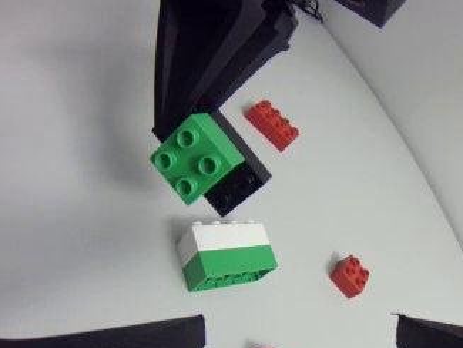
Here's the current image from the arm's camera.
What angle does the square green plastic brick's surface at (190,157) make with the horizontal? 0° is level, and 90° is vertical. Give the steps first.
Normal (right, down, forward): [-0.29, 0.16, -0.94]
Up: [0.49, -0.57, -0.66]
Result: 67 deg.
